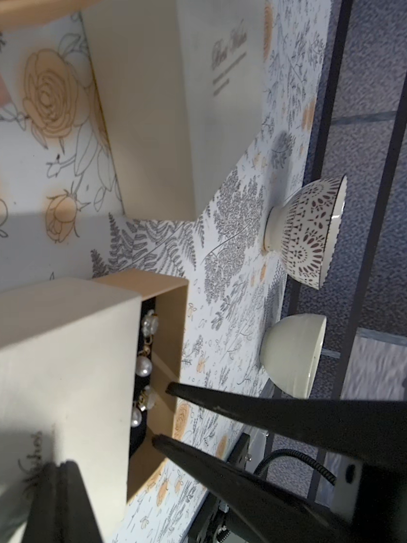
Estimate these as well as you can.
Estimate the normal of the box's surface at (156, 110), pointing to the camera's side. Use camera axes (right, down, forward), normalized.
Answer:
x=-0.35, y=0.59, z=-0.73
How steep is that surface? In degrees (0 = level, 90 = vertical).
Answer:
90 degrees
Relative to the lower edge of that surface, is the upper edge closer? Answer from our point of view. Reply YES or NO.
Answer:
YES
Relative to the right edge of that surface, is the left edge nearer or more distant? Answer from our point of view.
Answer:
More distant
